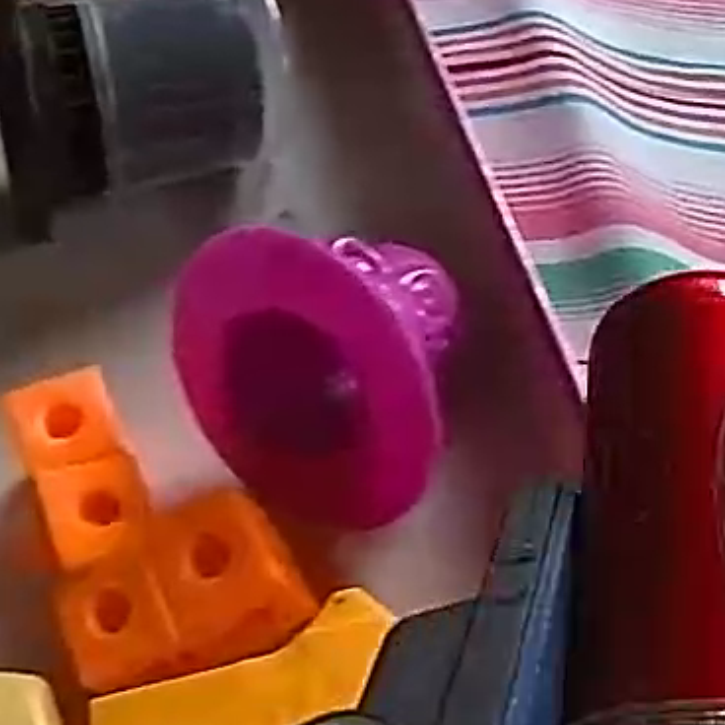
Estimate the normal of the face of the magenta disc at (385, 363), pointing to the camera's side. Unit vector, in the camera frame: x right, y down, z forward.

(-0.55, 0.40, -0.74)

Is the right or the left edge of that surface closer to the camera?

Right.

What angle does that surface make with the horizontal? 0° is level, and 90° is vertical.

67 degrees.

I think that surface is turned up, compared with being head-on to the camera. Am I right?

Nope.

